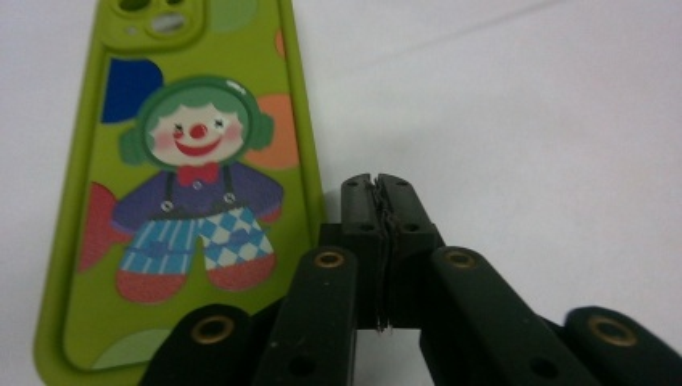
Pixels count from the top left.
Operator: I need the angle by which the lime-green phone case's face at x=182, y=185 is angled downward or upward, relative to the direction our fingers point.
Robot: 42° up
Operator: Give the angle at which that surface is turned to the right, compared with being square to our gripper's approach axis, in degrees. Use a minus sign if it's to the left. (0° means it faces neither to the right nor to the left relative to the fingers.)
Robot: 4
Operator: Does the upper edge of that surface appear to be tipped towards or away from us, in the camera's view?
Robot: away
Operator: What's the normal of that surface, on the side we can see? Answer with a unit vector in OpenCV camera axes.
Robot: (0.05, -0.42, -0.91)
